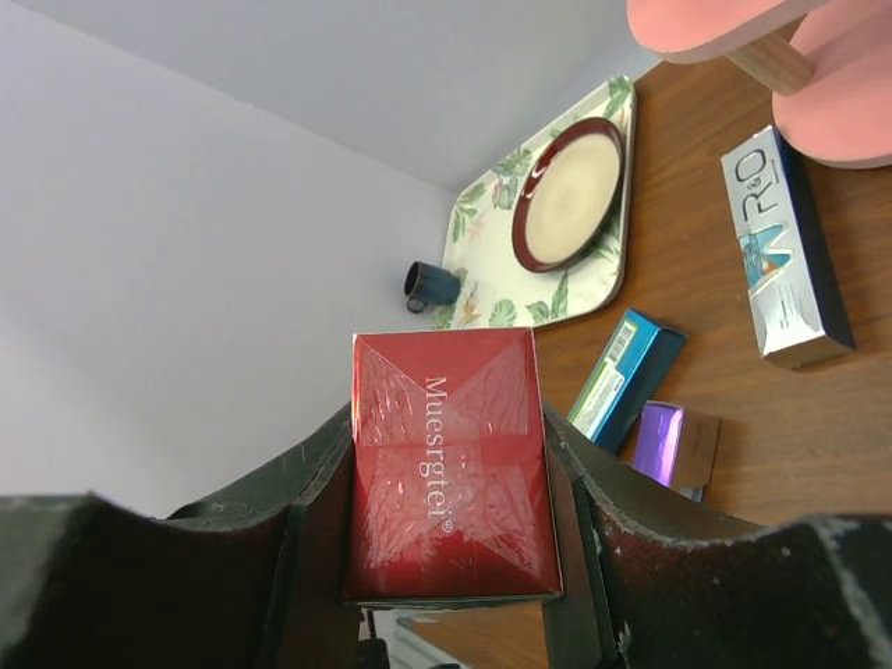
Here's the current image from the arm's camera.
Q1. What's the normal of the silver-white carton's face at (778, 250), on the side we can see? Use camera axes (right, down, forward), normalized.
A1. x=-0.87, y=-0.25, z=-0.42

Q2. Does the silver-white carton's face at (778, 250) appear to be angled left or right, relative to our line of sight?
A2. left

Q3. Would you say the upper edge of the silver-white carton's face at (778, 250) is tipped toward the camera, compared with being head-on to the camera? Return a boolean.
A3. false

